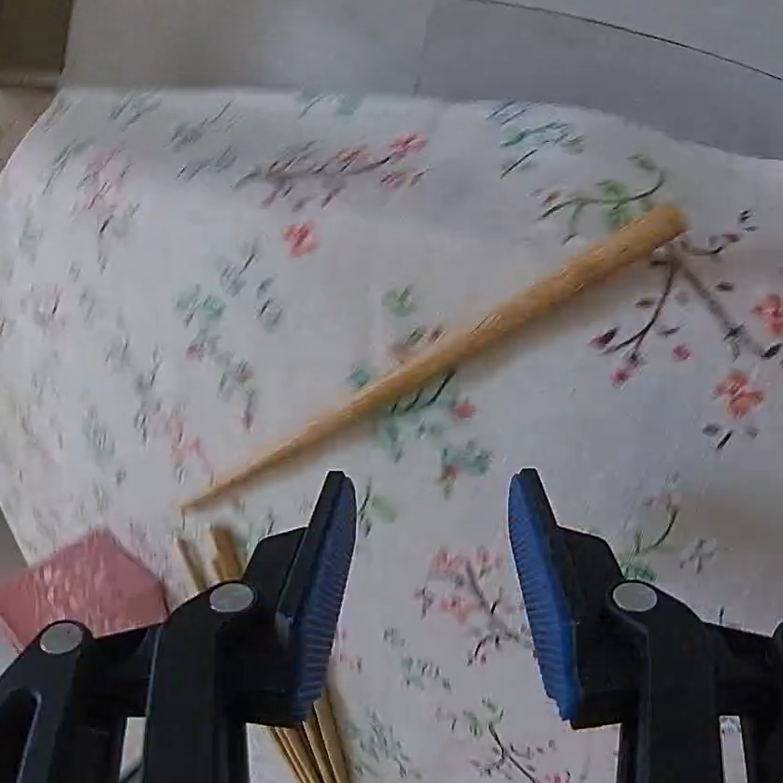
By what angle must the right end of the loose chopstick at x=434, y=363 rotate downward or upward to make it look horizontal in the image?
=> turn it 31° down
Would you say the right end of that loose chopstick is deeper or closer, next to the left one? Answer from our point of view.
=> closer
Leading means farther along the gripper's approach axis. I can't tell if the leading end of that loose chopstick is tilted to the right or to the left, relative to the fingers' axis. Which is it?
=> left
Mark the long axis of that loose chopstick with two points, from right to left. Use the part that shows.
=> x=685, y=212 and x=182, y=510
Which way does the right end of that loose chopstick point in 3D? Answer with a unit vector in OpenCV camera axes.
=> x=0.66, y=-0.38, z=-0.65
